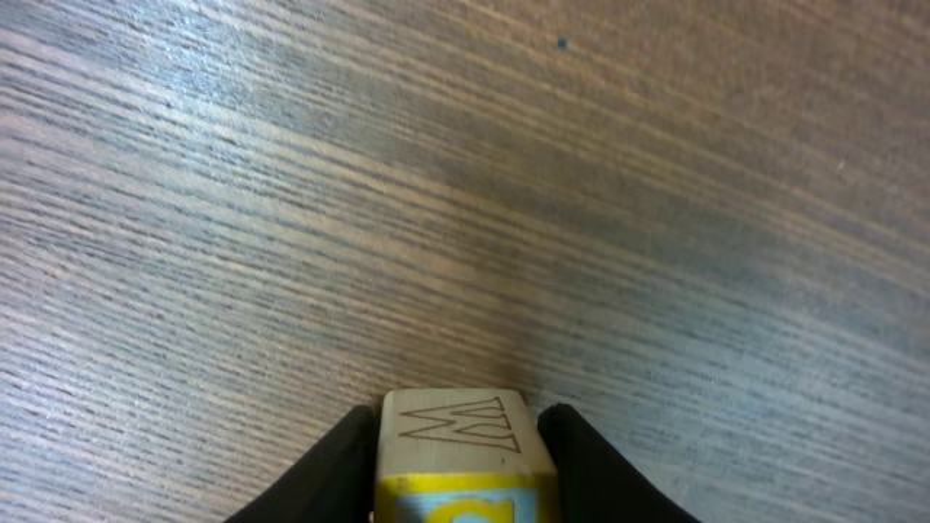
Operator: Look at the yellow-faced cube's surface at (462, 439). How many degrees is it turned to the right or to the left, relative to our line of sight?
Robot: Right by 5°
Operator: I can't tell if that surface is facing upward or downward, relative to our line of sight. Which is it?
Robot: Up
